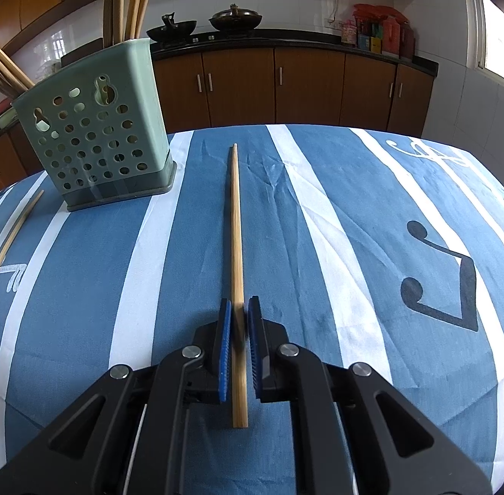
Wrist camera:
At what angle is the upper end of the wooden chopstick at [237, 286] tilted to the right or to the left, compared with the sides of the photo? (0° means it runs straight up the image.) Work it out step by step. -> Ends: upper [235, 143]; lower [240, 427]
Result: 1° to the left.
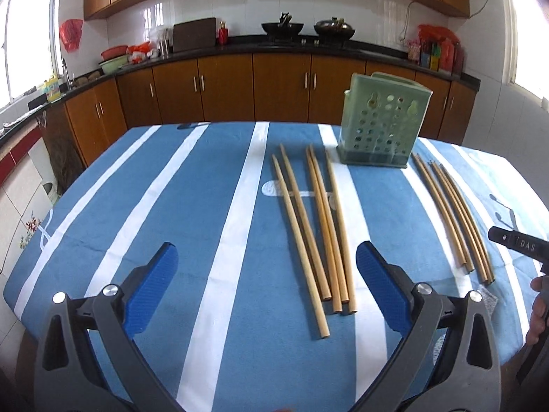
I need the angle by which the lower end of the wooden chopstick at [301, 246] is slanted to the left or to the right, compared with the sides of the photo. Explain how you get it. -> Ends: lower [325, 337]; upper [273, 154]
Result: 16° to the right.
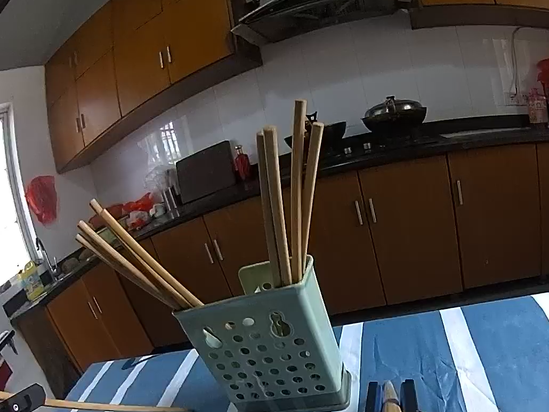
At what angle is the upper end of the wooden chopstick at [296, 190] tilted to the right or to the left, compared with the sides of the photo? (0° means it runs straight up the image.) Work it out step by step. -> Ends: upper [301, 99]; lower [296, 282]
Result: 1° to the right.
